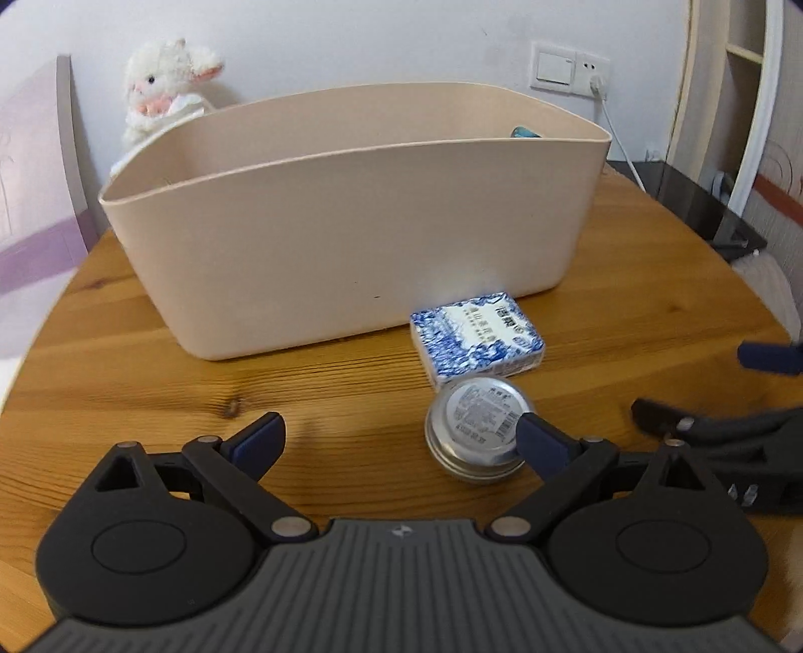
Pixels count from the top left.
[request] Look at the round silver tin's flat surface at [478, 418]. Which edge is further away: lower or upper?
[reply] The upper edge
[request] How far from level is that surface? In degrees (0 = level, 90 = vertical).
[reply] 10°
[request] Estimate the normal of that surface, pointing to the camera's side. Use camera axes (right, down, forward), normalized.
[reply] x=-0.13, y=-0.61, z=-0.78
